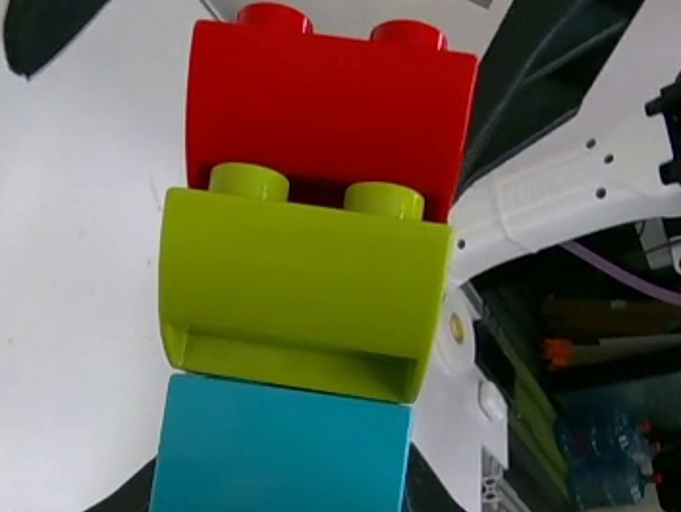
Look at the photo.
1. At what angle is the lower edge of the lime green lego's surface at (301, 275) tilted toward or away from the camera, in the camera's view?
Away from the camera by 9 deg.
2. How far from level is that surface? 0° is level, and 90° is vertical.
69 deg.
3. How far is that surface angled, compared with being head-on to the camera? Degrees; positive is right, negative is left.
-6
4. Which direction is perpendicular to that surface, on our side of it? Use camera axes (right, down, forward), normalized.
(-0.06, 0.12, -0.99)
